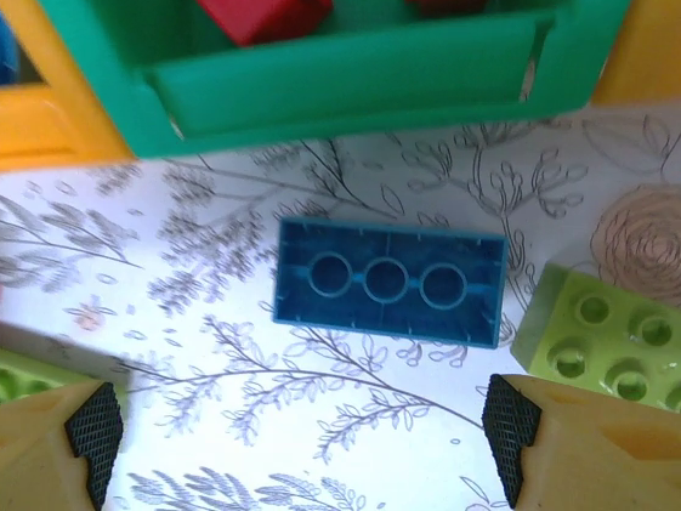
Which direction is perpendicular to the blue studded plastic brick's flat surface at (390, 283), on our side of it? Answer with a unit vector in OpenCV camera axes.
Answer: (-0.09, 0.04, -1.00)
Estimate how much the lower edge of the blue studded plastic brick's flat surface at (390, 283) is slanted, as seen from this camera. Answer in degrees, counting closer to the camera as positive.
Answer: -6
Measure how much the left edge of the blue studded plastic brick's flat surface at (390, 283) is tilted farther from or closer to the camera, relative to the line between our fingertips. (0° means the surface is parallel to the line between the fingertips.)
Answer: farther by 10°
